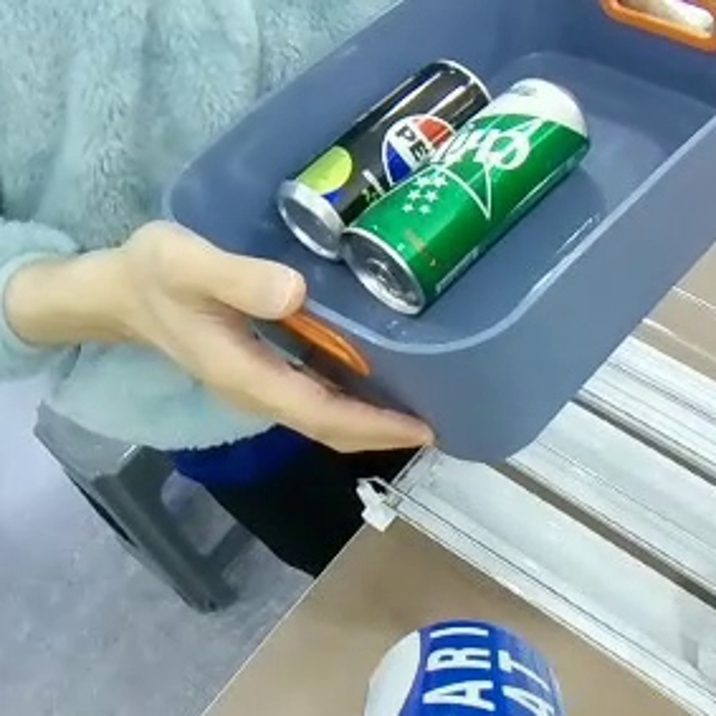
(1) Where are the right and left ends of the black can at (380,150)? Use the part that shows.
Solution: (471,70) and (293,232)
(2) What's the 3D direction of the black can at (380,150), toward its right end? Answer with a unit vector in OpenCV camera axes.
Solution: [0.67, -0.72, 0.21]
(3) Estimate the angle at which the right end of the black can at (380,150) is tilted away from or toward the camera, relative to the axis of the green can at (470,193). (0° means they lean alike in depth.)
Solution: 3 degrees toward.
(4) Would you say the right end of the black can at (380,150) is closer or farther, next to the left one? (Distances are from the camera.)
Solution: Farther.
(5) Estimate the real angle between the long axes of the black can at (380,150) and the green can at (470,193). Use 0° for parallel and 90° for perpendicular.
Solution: 4 degrees.
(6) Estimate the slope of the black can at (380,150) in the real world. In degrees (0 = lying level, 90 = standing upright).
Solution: 4 degrees.
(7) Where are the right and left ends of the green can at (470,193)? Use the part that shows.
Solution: (574,98) and (369,291)
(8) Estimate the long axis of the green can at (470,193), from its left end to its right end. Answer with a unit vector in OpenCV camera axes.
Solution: [0.66, -0.70, 0.27]
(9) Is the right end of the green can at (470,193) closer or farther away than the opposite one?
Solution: Farther away.
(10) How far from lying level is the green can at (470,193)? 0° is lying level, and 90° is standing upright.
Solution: 1 degree.
